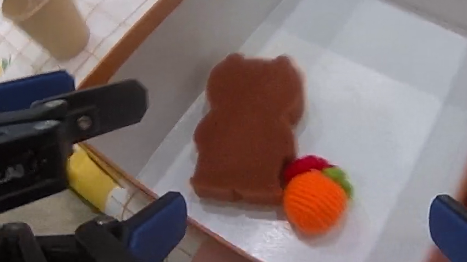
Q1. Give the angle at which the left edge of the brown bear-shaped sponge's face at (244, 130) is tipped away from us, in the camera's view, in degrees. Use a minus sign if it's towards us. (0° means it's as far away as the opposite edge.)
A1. 10

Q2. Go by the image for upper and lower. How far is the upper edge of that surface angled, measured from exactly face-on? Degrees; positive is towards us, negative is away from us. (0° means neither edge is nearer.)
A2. -27

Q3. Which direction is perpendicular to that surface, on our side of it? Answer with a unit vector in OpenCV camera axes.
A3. (-0.18, -0.45, -0.87)

